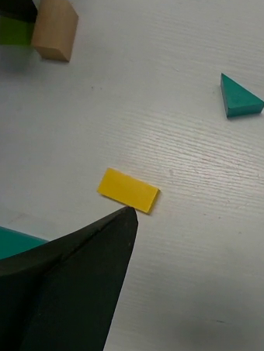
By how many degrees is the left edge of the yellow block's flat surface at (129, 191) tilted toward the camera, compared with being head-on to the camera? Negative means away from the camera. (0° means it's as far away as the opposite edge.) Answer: -15
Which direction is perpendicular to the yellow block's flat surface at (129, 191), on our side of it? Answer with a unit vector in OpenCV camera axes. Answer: (-0.24, -0.15, -0.96)
